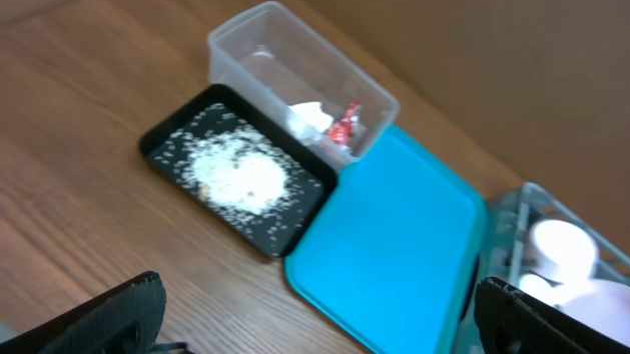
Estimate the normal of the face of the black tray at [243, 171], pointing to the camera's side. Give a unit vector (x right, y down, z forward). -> x=0.37, y=-0.43, z=-0.83
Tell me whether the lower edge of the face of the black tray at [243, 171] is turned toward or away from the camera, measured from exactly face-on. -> Toward.
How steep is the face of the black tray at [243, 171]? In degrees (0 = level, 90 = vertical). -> 0 deg.
